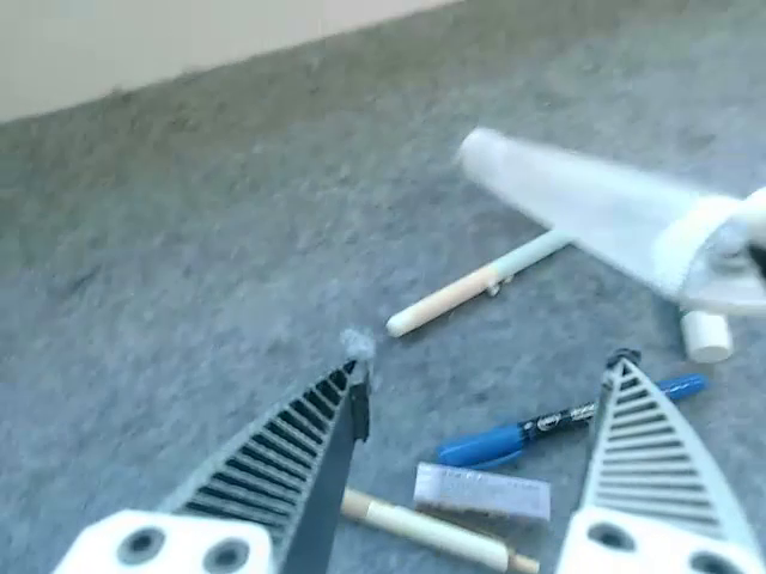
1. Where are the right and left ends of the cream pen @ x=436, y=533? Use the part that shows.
x=537, y=566 and x=342, y=502
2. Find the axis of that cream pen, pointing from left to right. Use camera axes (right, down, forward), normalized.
x=0.95, y=0.22, z=-0.21
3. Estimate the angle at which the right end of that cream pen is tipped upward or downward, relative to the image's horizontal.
Down by 18°
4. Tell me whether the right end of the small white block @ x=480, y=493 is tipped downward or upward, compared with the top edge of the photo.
Down
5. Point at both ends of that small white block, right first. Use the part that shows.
x=550, y=504 and x=414, y=483
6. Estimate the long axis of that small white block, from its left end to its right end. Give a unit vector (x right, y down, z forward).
x=0.98, y=0.09, z=-0.16
